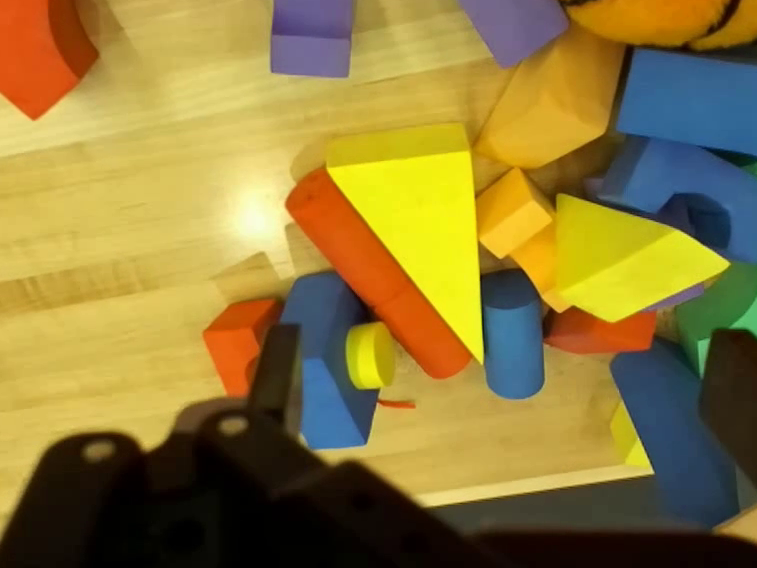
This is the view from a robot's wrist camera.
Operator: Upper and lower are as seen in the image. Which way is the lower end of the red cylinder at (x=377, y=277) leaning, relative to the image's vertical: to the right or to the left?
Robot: To the right.
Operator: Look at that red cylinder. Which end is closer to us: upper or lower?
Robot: The upper end.
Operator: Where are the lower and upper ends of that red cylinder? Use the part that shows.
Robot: (x=457, y=373) and (x=297, y=182)
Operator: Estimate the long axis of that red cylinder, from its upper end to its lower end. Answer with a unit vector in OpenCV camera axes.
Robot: (0.57, 0.68, 0.46)
